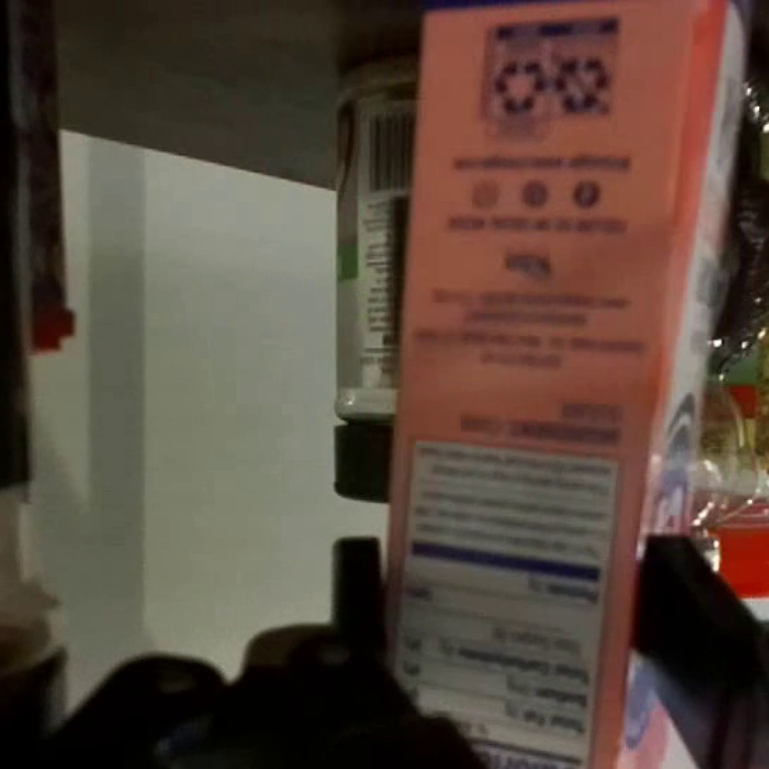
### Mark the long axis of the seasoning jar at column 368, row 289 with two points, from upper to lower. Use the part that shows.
column 377, row 57 and column 359, row 501

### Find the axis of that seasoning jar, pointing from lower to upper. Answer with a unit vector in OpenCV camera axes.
(0.04, -1.00, -0.02)

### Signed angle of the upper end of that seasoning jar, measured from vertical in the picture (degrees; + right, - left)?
2

